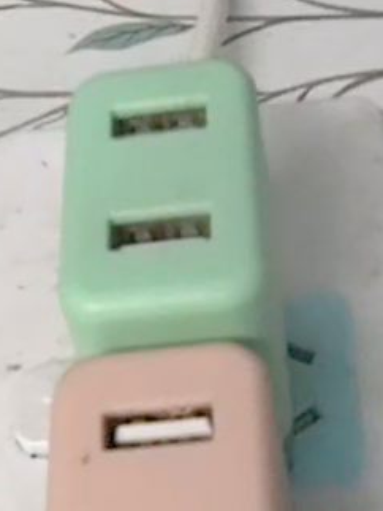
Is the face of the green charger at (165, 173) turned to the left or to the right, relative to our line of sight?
left
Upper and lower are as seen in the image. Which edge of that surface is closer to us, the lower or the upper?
lower
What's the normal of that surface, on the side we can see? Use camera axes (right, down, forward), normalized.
(-0.13, -0.64, -0.76)
